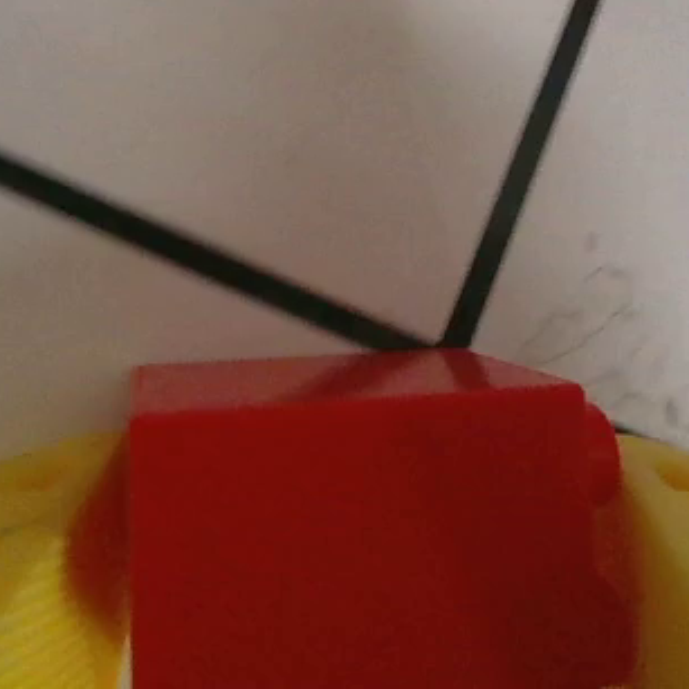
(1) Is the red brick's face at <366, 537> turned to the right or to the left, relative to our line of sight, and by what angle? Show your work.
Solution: Normal (right, down, forward): x=0.16, y=0.09, z=-0.98
Result: Right by 11 degrees.
